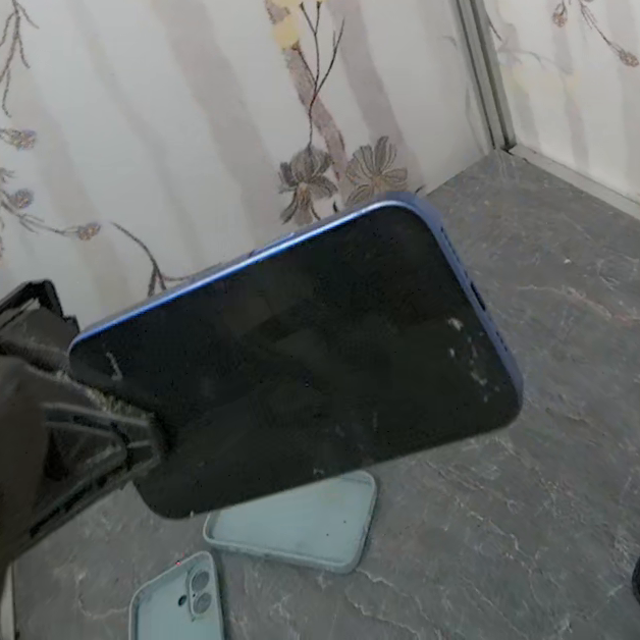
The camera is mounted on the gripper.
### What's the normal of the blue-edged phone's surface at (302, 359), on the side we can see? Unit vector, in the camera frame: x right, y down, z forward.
[-0.30, 0.53, -0.80]

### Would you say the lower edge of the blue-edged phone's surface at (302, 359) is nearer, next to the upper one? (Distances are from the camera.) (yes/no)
no

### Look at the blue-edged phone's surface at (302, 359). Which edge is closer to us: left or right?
right

